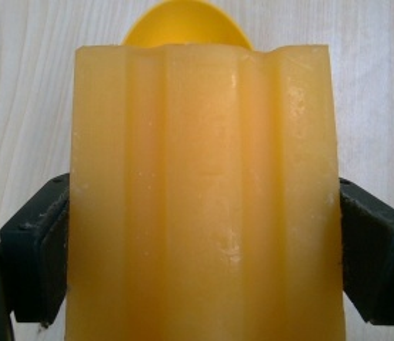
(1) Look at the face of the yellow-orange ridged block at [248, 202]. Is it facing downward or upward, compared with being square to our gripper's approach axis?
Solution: Up.
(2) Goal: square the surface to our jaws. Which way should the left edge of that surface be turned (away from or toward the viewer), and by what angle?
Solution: Turn it 4° away from the viewer.
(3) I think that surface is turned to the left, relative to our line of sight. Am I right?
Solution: No.
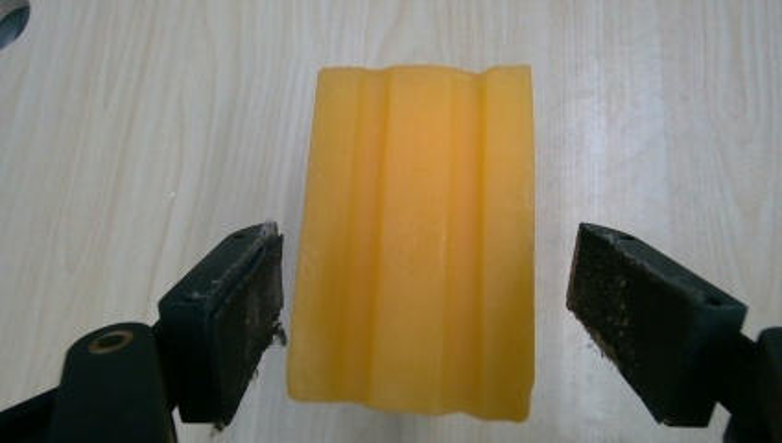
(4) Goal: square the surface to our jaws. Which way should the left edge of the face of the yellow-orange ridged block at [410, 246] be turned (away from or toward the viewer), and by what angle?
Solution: Turn it 5° toward the viewer.
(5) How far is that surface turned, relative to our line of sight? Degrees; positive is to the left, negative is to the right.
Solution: 3
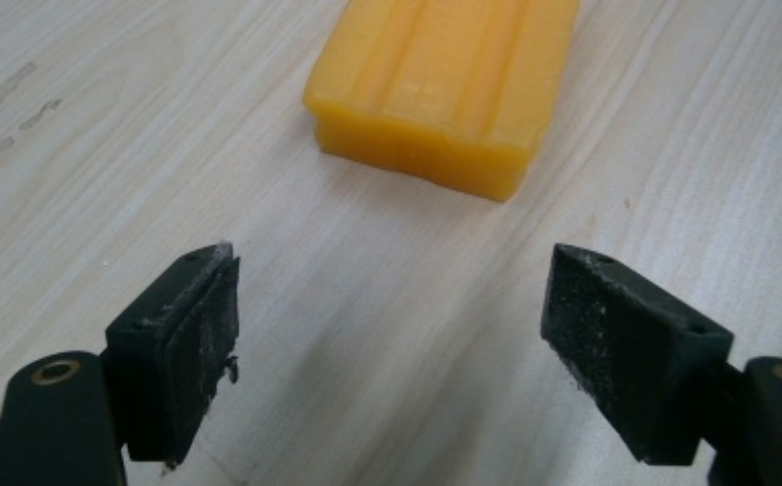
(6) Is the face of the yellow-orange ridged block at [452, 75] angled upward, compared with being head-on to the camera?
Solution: Yes.
